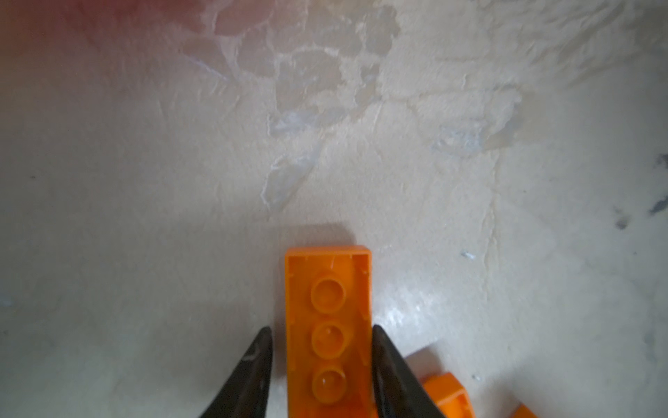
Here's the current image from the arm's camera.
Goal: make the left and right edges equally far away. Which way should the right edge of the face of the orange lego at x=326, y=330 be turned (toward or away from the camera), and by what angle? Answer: Turn it 3° toward the camera
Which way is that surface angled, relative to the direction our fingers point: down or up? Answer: Up
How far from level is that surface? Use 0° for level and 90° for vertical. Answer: 3°
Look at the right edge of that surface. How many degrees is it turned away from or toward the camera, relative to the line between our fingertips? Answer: 1° away from the camera
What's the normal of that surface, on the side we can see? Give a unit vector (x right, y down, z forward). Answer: x=0.09, y=0.03, z=-1.00
